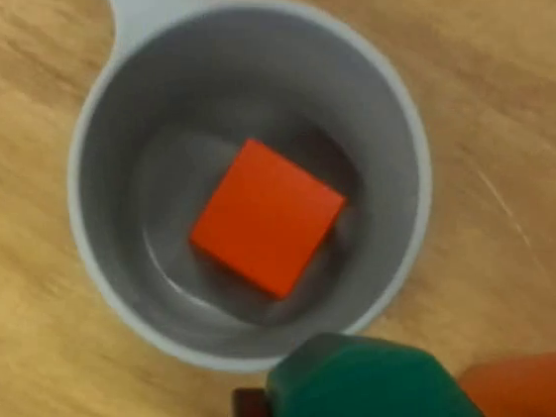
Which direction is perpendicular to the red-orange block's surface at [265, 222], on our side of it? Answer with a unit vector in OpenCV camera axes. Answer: [0.07, -0.10, -0.99]
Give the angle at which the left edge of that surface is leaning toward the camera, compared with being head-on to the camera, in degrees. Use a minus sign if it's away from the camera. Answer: 3
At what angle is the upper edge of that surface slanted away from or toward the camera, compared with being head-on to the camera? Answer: 5° away from the camera
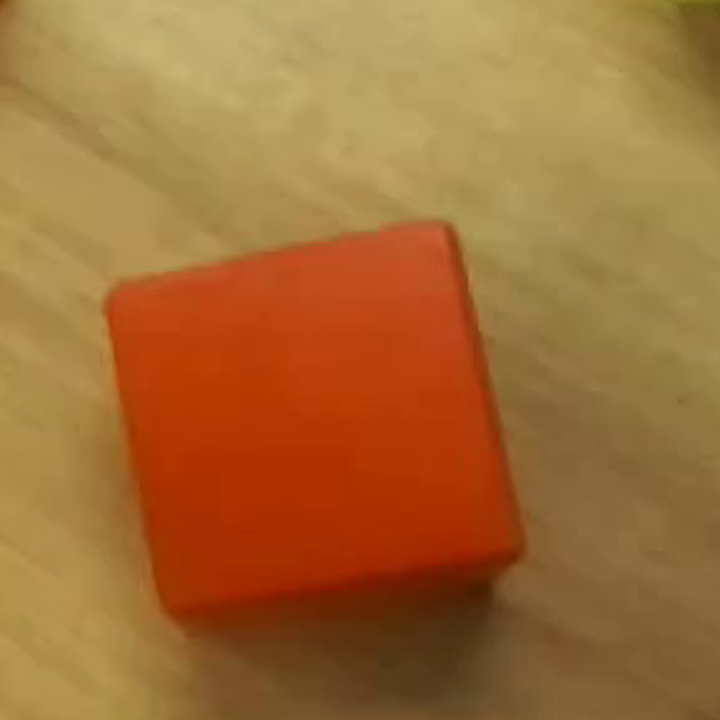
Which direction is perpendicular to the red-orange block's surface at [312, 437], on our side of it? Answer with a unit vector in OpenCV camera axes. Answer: [0.01, -0.16, -0.99]
